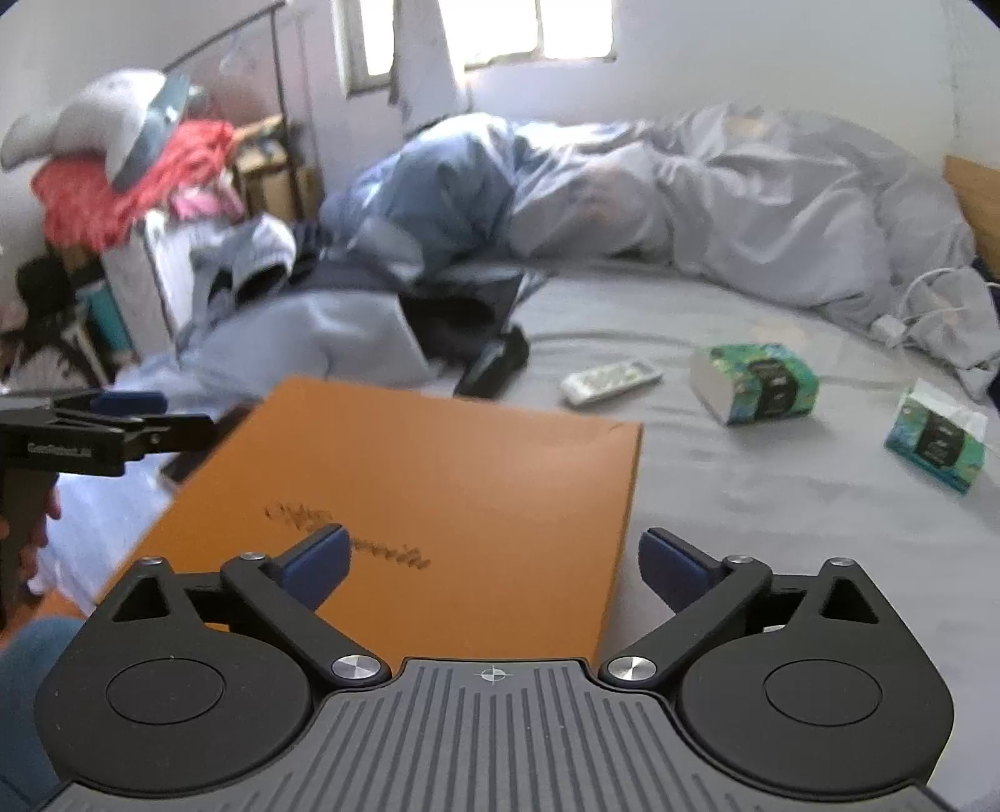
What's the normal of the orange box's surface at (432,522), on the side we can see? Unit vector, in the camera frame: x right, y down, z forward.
(-0.08, -0.79, -0.61)
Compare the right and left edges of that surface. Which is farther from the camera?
Left
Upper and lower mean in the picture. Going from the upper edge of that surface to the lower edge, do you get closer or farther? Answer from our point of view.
Closer
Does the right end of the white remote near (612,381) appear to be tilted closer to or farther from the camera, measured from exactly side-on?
Farther
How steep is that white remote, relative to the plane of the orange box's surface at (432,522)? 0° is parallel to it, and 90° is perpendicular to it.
6°
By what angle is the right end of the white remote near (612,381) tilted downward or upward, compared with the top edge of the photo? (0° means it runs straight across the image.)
Up by 16°
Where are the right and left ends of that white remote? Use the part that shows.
(661,367) and (562,395)
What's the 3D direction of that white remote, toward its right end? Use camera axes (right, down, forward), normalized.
(0.90, -0.25, 0.36)
